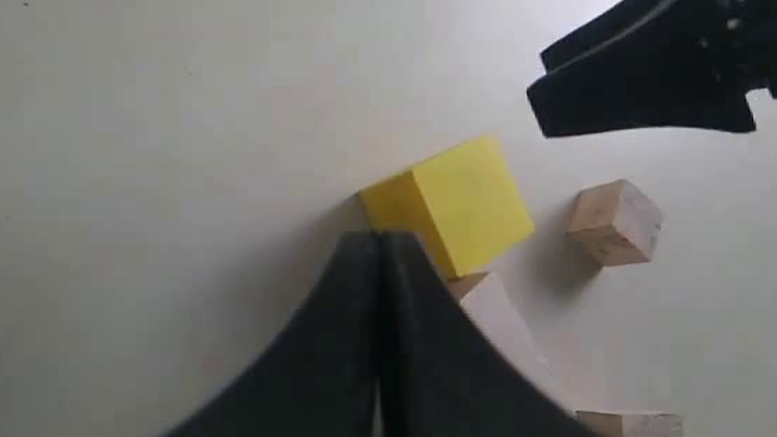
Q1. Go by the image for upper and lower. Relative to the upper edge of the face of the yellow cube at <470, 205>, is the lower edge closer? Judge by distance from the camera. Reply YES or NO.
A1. YES

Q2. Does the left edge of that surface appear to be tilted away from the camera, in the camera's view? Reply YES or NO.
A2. NO

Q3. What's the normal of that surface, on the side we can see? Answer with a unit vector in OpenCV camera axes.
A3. [0.53, -0.17, -0.83]

